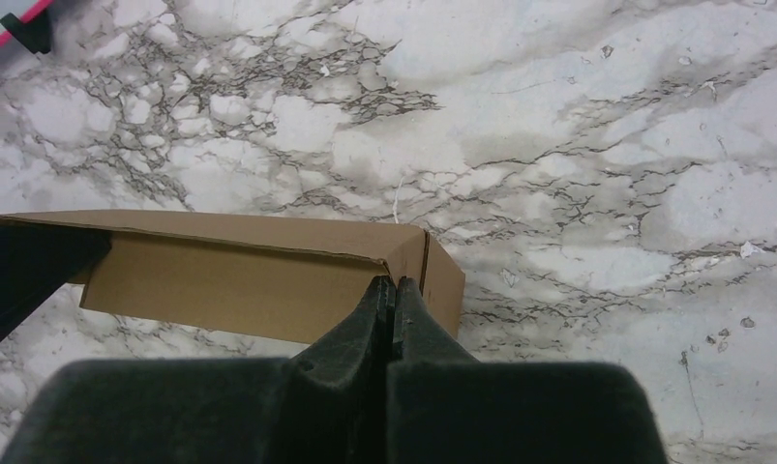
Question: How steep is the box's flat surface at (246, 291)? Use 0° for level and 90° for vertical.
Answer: 1°.

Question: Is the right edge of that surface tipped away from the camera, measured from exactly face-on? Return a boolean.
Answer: False

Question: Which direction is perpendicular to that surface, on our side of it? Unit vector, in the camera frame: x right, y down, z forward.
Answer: (-0.33, -0.13, -0.93)

